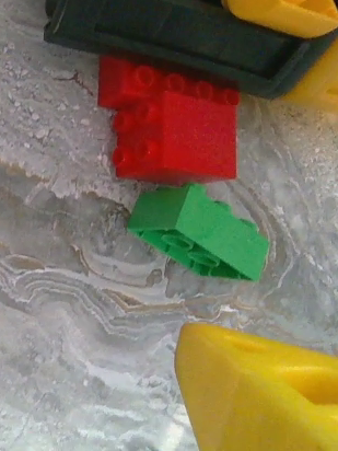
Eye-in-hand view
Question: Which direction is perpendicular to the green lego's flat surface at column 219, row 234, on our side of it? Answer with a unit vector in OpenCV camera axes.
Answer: x=0.65, y=0.00, z=-0.76

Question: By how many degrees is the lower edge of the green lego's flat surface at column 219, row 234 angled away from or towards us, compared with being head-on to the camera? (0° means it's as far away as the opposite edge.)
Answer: Away by 1 degree

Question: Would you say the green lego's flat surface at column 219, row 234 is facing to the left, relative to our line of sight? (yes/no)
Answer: No

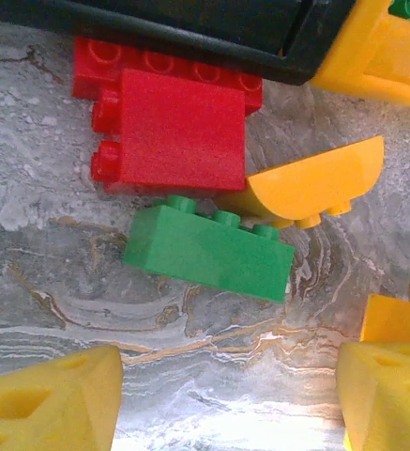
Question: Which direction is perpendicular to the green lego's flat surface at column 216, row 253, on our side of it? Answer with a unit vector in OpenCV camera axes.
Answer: x=0.39, y=-0.01, z=-0.92

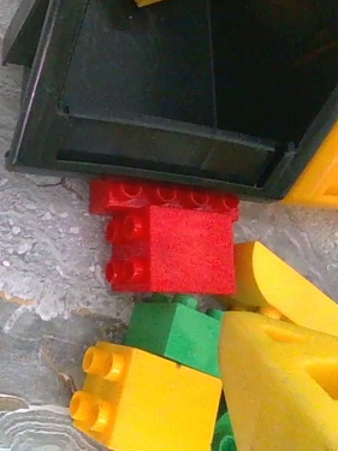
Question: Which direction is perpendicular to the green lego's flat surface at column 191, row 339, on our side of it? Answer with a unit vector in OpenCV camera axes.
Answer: x=0.52, y=-0.12, z=-0.84

